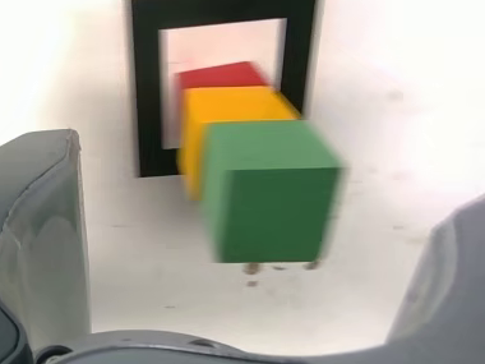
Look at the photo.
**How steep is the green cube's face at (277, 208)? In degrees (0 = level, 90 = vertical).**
2°

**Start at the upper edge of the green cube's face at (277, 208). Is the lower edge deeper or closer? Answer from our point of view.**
deeper

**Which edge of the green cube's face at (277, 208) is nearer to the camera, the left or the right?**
left

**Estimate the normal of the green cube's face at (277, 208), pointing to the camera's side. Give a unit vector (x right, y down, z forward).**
[0.22, 0.48, -0.85]

